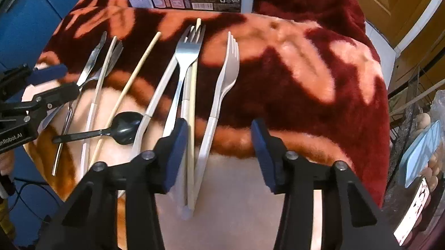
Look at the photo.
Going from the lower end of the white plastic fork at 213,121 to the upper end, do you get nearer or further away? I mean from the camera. Further away
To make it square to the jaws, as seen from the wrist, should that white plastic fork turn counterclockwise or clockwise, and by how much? Turn it 19° CCW
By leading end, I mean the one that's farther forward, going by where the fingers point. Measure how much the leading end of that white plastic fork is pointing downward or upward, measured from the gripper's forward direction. 52° up
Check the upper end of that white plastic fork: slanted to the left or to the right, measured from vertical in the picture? Right
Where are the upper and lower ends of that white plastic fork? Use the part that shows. 238,34 and 188,207
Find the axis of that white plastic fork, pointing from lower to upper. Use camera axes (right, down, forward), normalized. (0.26, -0.96, 0.13)
